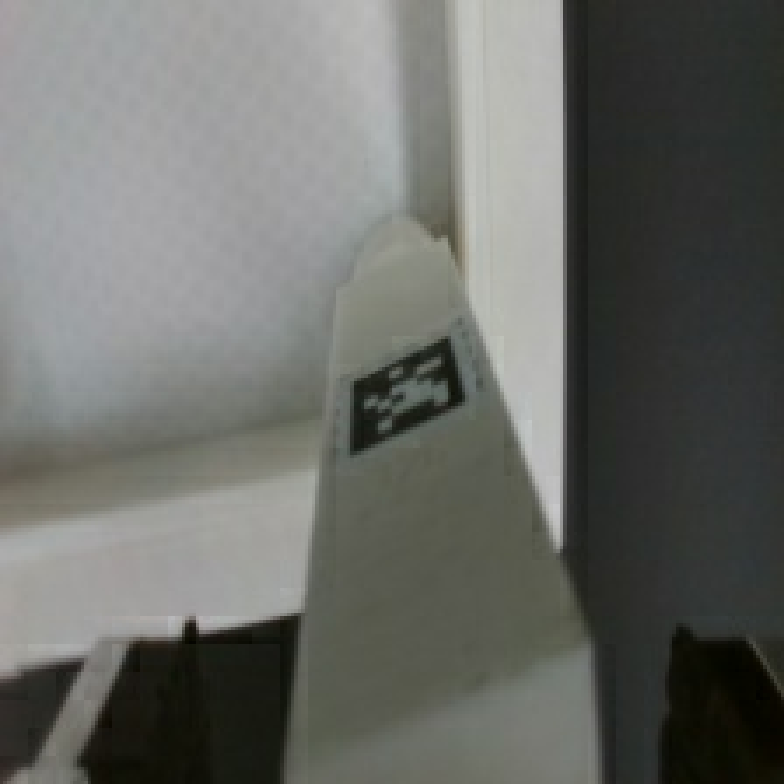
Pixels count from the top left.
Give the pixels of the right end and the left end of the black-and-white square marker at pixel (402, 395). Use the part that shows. (458, 368) and (346, 421)
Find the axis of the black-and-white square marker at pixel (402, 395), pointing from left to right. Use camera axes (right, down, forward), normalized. (0.97, -0.26, 0.04)
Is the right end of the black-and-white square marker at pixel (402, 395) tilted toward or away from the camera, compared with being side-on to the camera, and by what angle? away by 3 degrees
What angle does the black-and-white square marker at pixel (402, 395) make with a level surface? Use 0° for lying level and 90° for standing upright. 4 degrees
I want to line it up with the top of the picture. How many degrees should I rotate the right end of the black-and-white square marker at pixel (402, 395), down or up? turn it down by 25 degrees
